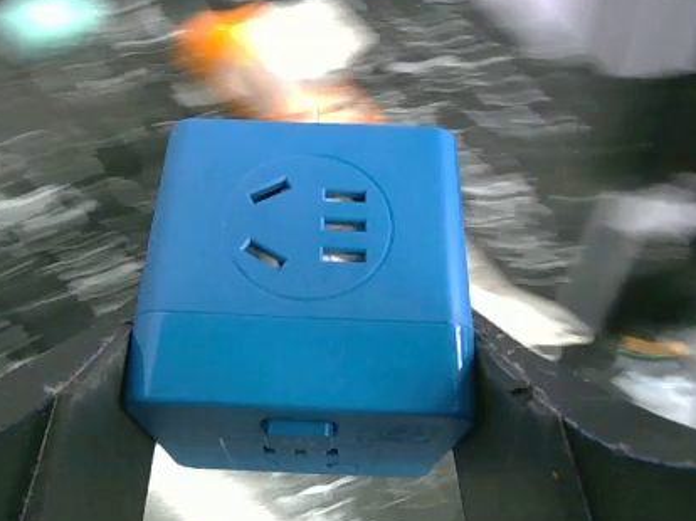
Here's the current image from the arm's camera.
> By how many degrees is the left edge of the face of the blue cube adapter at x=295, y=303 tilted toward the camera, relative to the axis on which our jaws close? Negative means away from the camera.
-1
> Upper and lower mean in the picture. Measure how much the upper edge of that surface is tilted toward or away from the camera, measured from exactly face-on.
22 degrees away.
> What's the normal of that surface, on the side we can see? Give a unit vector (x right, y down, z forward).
[0.04, -0.44, -0.90]
